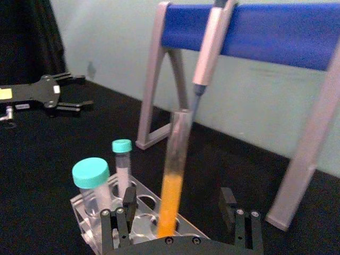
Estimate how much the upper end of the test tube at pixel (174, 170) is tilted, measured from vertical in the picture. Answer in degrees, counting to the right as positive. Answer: 8
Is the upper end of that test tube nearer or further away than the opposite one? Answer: nearer
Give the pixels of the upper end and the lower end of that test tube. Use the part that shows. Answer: (182, 109) and (164, 238)
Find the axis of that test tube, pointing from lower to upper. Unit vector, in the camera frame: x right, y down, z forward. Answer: (0.12, -0.95, -0.28)
